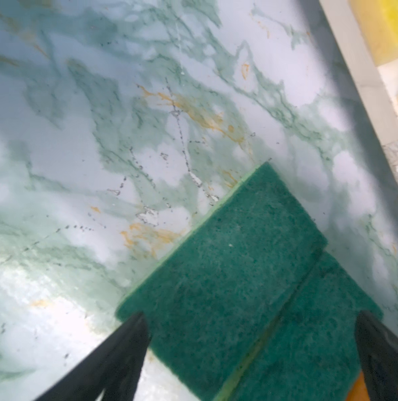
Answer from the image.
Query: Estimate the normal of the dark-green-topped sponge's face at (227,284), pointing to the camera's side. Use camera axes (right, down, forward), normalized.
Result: (0.11, -0.08, -0.99)
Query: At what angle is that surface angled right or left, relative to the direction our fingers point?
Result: 22° right
